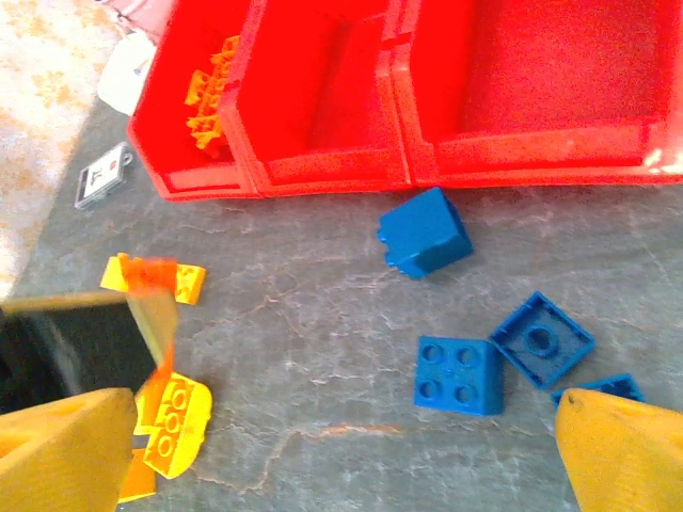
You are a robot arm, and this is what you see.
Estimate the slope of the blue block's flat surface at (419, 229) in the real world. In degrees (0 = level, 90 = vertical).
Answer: 0 degrees
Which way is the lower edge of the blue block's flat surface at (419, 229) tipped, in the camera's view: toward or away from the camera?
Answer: Toward
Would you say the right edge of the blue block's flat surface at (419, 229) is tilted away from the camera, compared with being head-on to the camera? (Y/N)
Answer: N
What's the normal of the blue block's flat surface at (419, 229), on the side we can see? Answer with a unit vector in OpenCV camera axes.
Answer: x=-0.53, y=-0.28, z=-0.80
